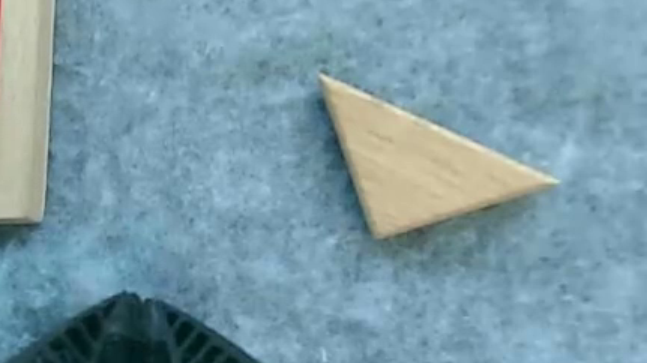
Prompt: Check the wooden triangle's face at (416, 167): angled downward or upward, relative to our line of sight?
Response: up

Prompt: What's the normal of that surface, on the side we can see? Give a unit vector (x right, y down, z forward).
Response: (-0.03, -0.14, -0.99)

